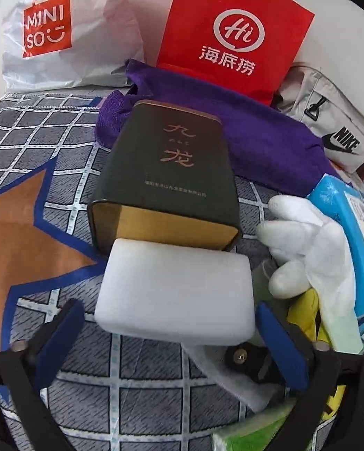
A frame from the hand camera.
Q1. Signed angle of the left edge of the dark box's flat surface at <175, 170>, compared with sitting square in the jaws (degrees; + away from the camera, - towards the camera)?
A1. -12

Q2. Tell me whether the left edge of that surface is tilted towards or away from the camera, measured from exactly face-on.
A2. Towards the camera

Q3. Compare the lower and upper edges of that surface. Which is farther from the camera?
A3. The upper edge

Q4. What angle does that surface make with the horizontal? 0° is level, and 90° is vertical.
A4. 1°

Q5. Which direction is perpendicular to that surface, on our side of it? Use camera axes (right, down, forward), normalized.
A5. (0.26, -0.54, -0.80)

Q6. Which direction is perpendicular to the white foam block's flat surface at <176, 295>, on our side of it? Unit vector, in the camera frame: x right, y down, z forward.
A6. (0.14, -0.56, -0.82)

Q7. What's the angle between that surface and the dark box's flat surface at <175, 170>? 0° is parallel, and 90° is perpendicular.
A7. 7°

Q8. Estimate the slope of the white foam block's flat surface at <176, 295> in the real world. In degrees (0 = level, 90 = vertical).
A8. 8°

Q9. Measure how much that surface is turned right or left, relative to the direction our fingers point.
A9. Right by 6°

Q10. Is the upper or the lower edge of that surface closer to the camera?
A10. The lower edge

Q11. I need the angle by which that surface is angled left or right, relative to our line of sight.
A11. Right by 7°

